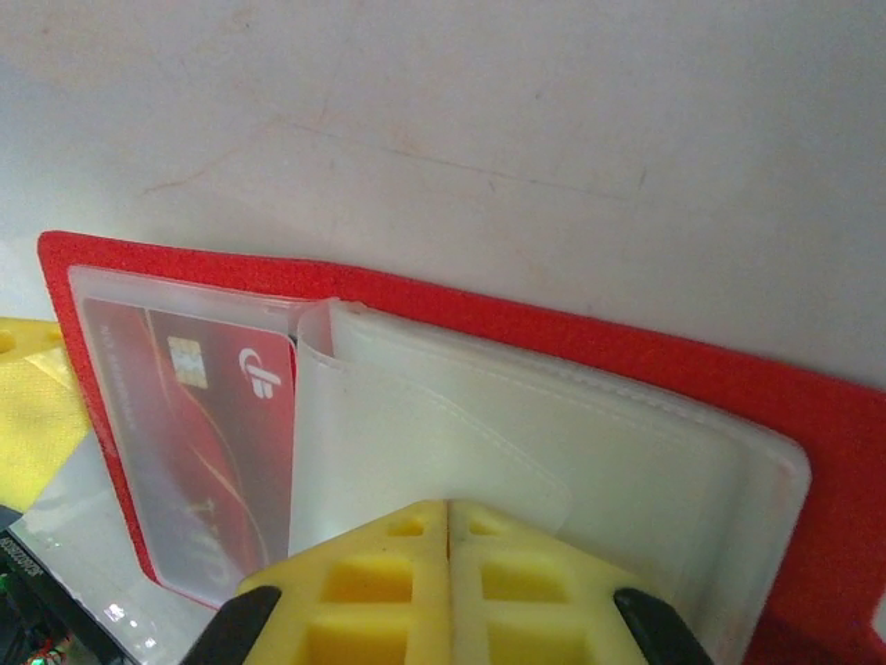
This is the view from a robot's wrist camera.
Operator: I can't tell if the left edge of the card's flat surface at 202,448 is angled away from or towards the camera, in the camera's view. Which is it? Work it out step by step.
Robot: Normal (right, down, forward): x=-0.40, y=0.37, z=-0.84
Result: away
